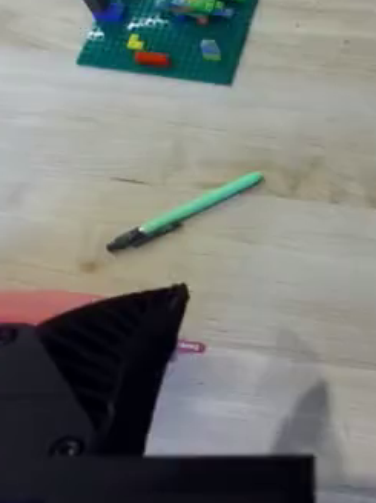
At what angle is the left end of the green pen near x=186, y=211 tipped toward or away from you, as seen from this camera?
1° away from me.
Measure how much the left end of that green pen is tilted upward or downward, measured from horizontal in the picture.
27° downward.
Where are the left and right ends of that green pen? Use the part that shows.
x=108, y=251 and x=261, y=173
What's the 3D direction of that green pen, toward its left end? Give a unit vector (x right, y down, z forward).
(-0.88, 0.47, 0.05)
